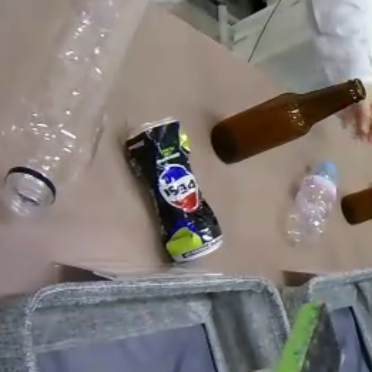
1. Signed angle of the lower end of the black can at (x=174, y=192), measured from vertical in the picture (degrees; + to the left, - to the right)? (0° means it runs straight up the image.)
-21
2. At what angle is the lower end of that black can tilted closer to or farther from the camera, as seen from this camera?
1 degree farther from the camera
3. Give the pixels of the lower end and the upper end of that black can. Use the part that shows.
(x=201, y=257) and (x=150, y=125)
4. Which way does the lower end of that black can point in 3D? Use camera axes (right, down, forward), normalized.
(0.37, 0.93, 0.01)
